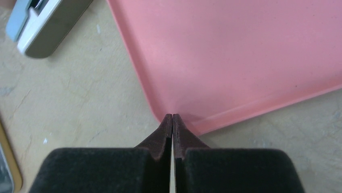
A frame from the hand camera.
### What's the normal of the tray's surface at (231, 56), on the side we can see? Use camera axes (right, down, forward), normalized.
[-0.30, 0.09, -0.95]

